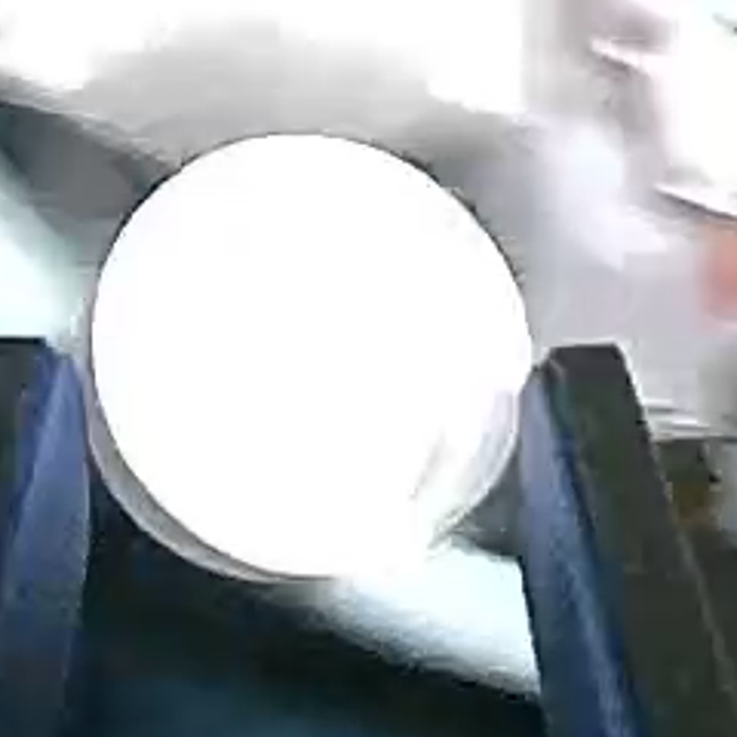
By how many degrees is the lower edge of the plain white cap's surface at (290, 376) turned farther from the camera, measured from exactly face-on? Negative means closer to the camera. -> -10
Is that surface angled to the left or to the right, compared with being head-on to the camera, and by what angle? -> right by 7°
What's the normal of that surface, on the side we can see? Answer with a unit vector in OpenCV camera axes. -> [0.17, -0.18, -0.97]
